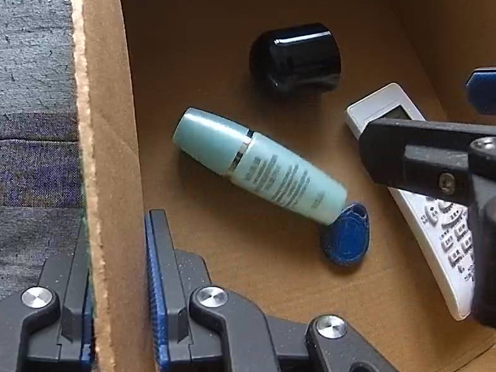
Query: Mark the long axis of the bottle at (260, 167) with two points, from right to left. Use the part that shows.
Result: (341, 212) and (178, 122)
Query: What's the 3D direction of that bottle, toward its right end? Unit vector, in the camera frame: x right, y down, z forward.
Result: (0.87, 0.48, 0.05)
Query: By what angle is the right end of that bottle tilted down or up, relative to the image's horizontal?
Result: down by 29°
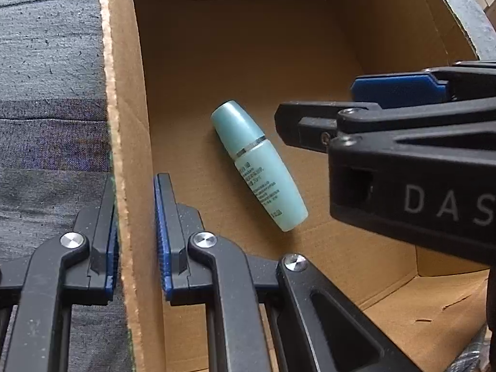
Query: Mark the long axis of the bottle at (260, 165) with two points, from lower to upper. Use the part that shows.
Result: (296, 225) and (220, 106)
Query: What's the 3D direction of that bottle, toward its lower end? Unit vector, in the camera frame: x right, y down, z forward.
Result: (0.54, 0.84, 0.07)
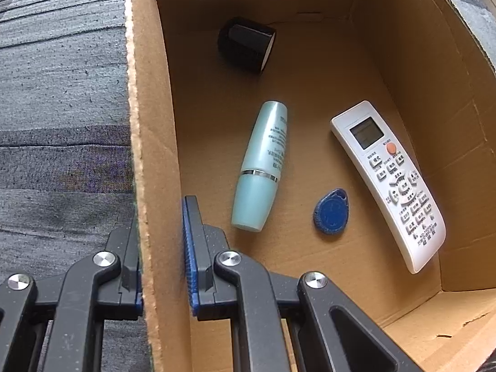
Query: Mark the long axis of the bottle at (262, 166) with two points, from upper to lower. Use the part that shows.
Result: (275, 101) and (246, 230)
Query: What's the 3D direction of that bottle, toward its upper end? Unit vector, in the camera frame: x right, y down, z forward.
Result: (0.24, -0.94, 0.23)
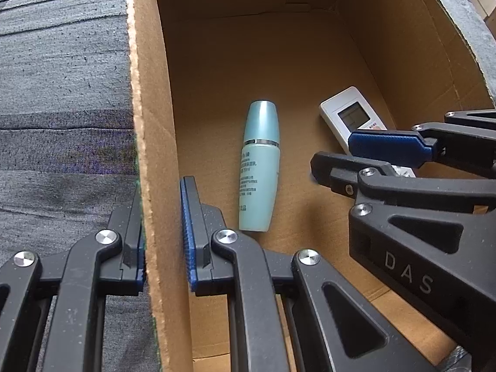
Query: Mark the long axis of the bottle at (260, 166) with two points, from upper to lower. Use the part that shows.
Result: (261, 100) and (254, 231)
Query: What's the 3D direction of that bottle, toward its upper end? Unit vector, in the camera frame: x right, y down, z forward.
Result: (0.06, -0.99, 0.12)
